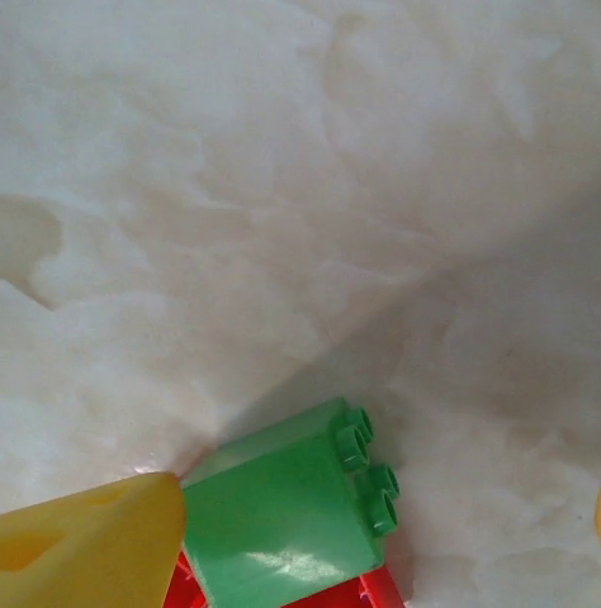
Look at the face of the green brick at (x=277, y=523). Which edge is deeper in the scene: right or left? left
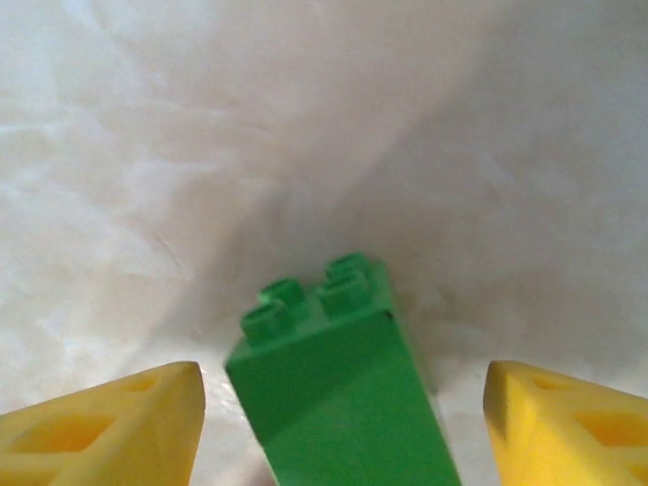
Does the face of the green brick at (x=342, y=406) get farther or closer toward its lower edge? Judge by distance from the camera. farther
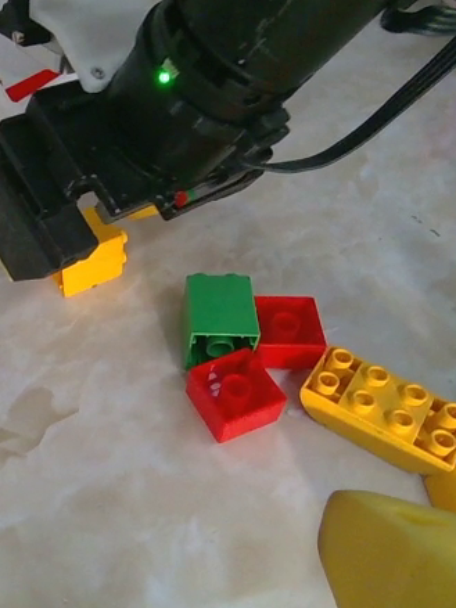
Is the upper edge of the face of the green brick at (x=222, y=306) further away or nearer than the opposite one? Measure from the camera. further away
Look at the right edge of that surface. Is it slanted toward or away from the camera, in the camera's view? away
